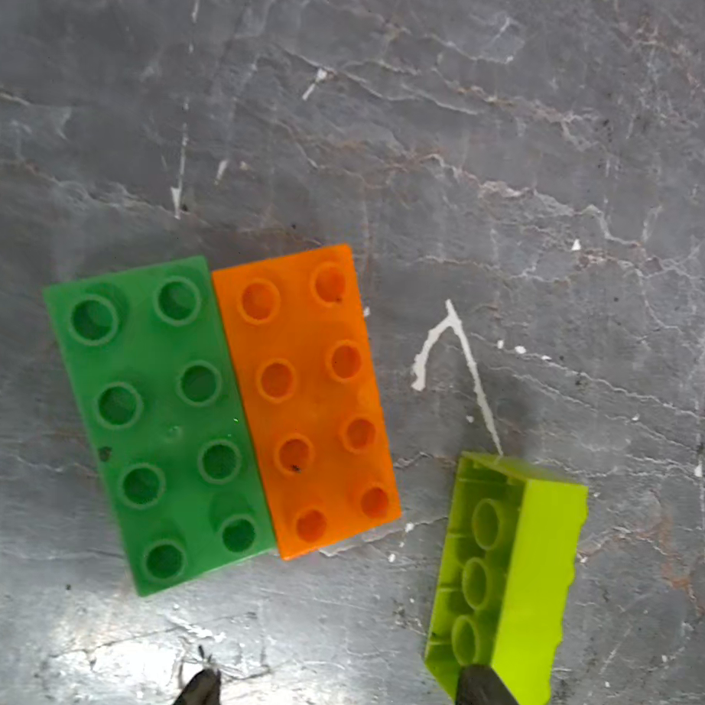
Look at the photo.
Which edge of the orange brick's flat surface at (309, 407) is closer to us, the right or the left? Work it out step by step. Normal (right, down, forward): x=0.32, y=0.01, z=-0.95
Result: left
